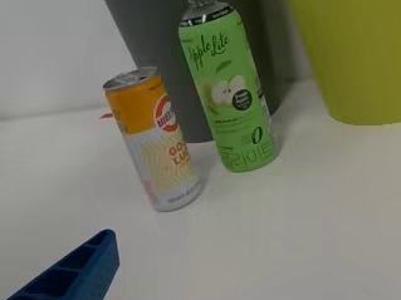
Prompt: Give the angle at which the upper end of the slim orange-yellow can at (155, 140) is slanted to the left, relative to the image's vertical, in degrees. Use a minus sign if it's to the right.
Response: 22

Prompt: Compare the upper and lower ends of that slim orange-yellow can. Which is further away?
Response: Lower

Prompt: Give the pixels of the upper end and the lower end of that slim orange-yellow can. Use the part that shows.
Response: (127, 72) and (183, 207)

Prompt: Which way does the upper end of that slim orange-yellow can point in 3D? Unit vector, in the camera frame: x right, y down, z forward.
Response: (-0.33, -0.86, -0.38)

